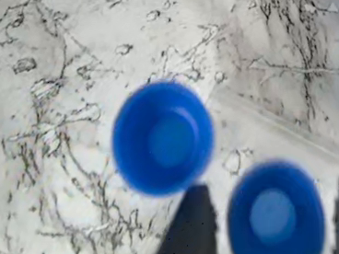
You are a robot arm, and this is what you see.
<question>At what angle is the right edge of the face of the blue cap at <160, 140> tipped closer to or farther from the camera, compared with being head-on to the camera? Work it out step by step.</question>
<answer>Normal (right, down, forward): (-0.04, -0.05, -1.00)
Result: Closer by 3°.</answer>
